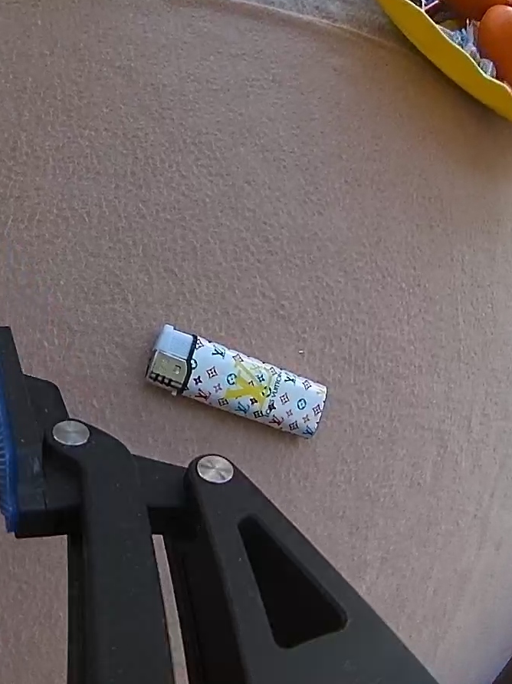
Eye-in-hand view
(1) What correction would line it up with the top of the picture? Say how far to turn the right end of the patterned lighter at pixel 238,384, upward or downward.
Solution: turn it 22 degrees up
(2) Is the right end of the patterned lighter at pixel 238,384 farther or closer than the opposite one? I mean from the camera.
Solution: farther
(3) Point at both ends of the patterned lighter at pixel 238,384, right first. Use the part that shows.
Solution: 322,418 and 151,349
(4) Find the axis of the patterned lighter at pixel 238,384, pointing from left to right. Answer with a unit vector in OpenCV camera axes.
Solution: (0.87, 0.36, 0.34)
